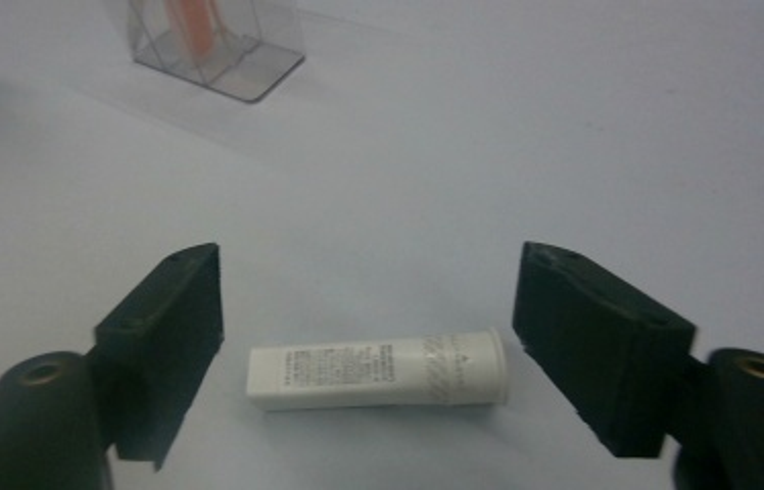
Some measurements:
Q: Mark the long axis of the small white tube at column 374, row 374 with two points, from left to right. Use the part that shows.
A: column 248, row 378 and column 506, row 369
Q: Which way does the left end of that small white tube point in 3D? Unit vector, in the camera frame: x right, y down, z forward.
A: (-1.00, 0.08, 0.05)
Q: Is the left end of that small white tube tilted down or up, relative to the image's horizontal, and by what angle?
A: Down by 2°
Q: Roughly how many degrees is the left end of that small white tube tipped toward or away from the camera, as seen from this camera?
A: Away by 5°
